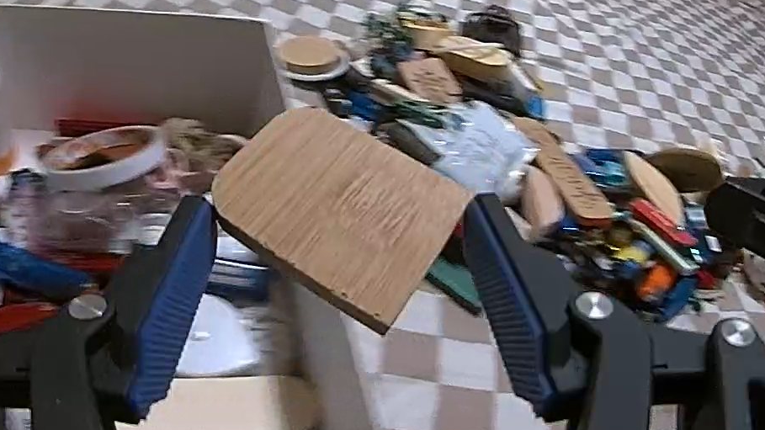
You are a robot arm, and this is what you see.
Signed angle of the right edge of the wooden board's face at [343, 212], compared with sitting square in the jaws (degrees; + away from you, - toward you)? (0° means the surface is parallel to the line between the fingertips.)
-2
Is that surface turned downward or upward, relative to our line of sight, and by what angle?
23° up.
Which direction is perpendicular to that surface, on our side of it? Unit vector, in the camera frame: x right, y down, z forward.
x=0.05, y=-0.39, z=-0.92
